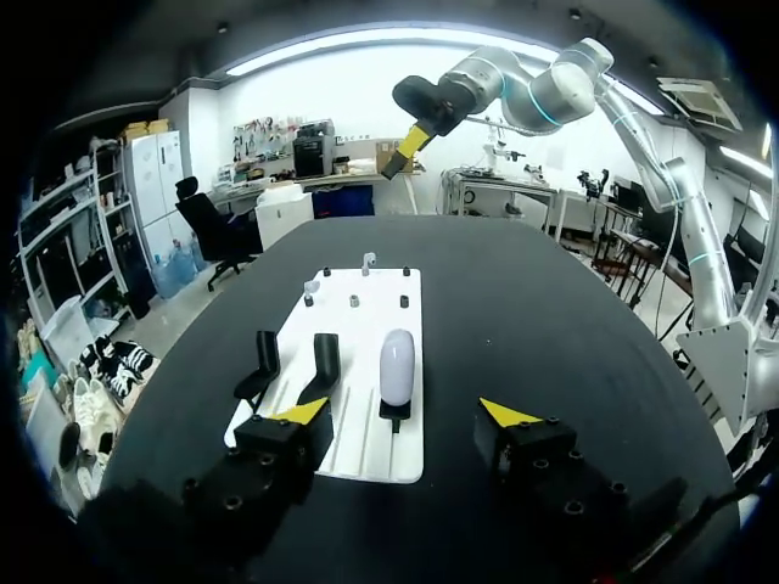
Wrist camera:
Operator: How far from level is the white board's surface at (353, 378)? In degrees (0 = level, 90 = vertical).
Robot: 1°.
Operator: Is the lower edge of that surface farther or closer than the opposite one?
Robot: Closer.
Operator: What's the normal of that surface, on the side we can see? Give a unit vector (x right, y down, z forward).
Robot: [-0.03, -0.86, -0.52]
